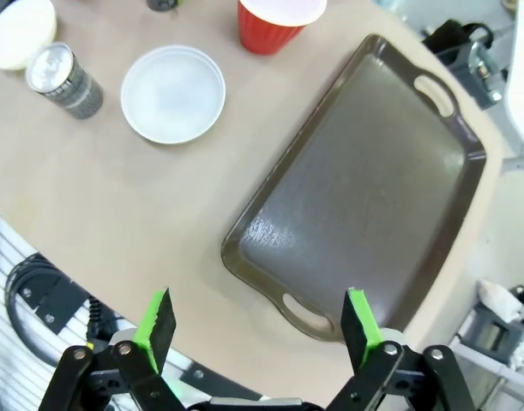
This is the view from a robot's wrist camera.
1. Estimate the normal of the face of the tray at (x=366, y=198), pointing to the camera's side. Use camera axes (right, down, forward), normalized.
[0.18, 0.00, -0.98]
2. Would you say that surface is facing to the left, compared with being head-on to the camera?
Nope
